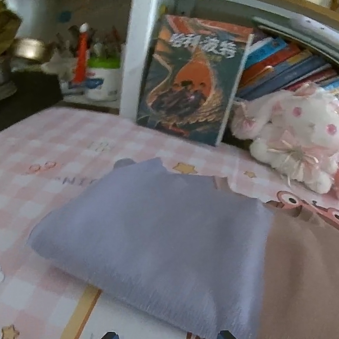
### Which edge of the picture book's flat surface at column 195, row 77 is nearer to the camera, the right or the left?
Right

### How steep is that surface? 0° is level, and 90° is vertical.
76°

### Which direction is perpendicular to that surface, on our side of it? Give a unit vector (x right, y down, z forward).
(-0.44, 0.11, -0.89)

